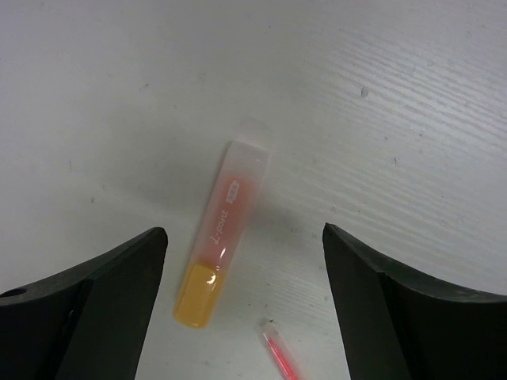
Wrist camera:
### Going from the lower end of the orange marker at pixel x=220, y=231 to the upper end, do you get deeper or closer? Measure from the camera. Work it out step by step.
Ends: upper x=251, y=144; lower x=187, y=325
Axis, lower to upper (right, down, forward): [0.34, -0.94, -0.10]
Result: closer

